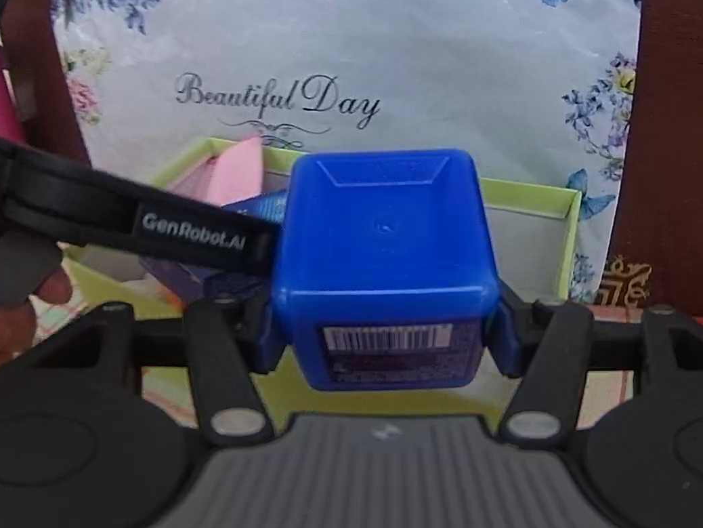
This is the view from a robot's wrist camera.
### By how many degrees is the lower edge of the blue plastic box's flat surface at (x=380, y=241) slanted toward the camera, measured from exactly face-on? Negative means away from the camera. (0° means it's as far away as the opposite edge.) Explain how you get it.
Normal (right, down, forward): [-0.11, -0.65, -0.75]
Result: 43

